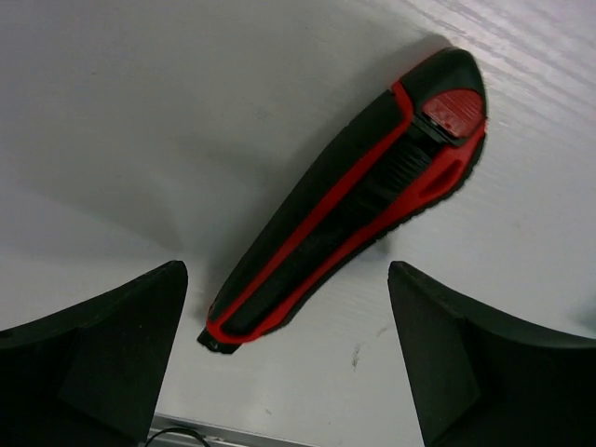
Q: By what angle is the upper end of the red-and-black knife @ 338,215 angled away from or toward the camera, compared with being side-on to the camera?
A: 33° toward the camera
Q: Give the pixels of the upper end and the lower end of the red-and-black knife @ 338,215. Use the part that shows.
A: 484,66 and 206,349
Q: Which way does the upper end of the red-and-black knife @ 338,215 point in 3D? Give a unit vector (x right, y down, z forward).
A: [0.58, -0.64, -0.51]
